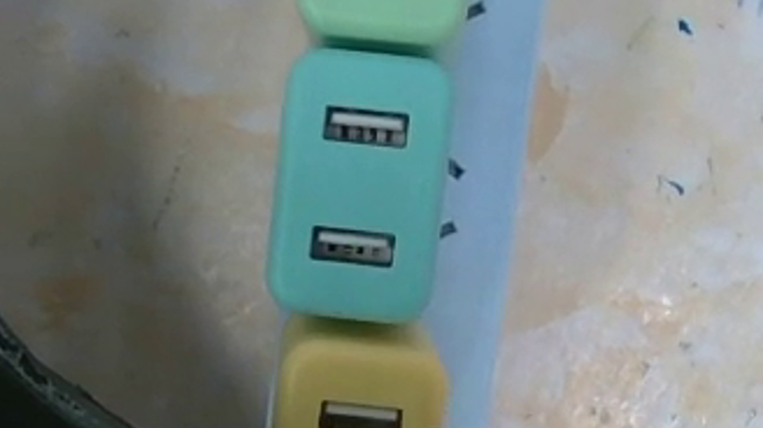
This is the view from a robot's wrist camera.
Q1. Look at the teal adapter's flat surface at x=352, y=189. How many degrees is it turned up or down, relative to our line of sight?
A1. 0 degrees

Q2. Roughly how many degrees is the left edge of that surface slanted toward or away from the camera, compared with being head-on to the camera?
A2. 4 degrees away from the camera

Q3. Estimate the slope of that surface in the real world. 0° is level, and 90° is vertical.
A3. 2 degrees

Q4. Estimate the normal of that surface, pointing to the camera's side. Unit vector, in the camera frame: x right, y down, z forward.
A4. [-0.03, 0.02, -1.00]

